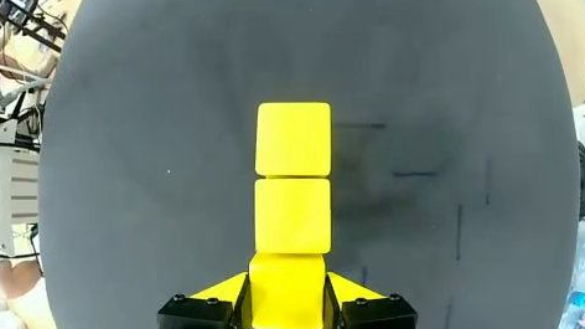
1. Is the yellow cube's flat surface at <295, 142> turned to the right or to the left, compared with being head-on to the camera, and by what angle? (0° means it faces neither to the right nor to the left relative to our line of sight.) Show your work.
Normal (right, down, forward): (-0.05, -0.10, -0.99)
Result: Left by 2 deg
